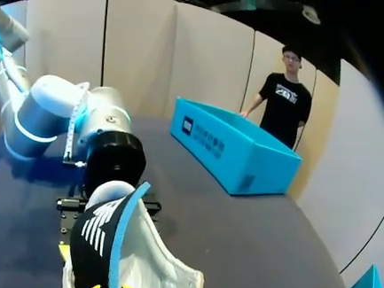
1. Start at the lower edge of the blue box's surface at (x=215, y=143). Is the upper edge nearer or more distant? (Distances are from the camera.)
more distant
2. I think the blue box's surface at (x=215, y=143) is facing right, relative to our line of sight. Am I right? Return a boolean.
false
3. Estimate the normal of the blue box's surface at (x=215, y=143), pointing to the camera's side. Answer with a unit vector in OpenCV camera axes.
(-0.82, -0.07, -0.57)
